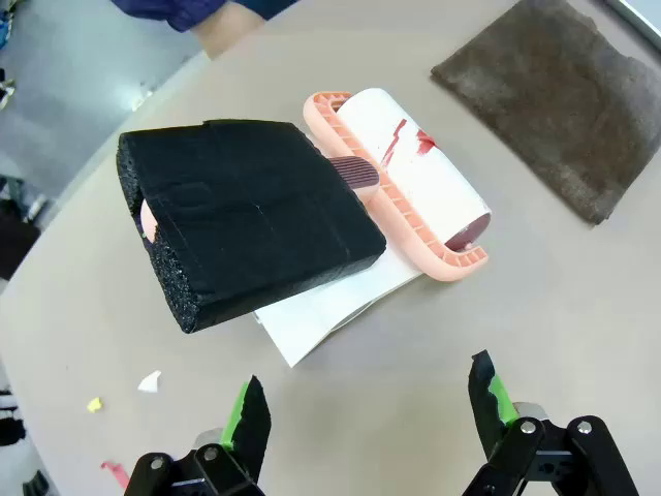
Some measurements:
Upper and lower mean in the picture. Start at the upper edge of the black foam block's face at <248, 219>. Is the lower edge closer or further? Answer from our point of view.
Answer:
Closer.
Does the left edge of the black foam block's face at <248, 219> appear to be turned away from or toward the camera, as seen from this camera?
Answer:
Toward the camera.
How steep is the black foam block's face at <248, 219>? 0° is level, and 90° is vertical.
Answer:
47 degrees.
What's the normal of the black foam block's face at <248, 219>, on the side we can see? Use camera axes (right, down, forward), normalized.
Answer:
x=0.50, y=-0.51, z=-0.71
